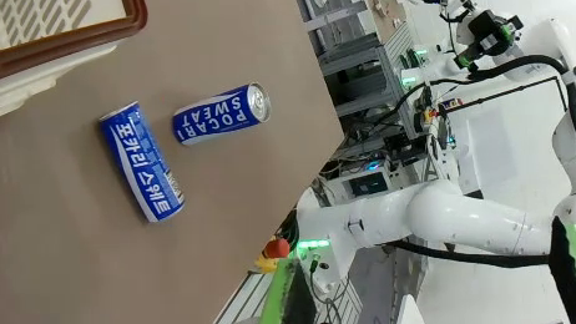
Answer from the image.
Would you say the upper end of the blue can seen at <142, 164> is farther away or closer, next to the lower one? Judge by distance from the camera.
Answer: closer
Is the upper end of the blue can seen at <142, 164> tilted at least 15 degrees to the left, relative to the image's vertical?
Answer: yes
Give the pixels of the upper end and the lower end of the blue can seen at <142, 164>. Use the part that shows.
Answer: <119, 109> and <167, 218>
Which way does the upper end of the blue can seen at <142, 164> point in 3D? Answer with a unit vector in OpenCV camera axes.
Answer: (-0.36, -0.90, -0.26)
